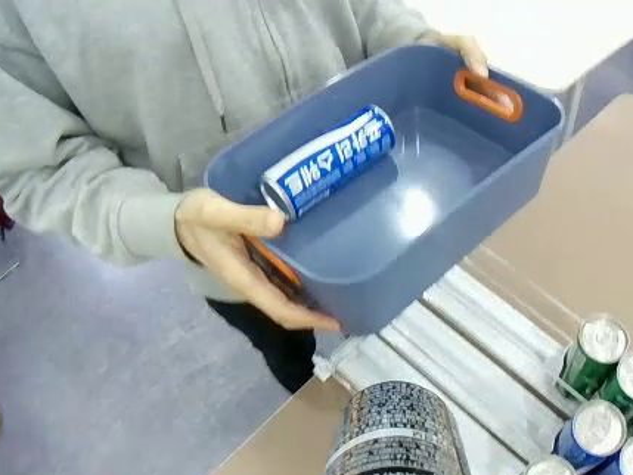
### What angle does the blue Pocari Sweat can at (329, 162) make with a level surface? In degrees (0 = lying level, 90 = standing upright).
3 degrees

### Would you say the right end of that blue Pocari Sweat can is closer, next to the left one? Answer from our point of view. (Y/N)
N

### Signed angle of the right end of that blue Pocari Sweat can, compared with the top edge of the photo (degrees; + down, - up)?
-31

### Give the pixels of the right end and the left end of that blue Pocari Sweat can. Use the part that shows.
(394, 125) and (266, 202)

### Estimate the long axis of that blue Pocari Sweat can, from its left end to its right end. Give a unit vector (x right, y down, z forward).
(0.79, -0.54, 0.30)

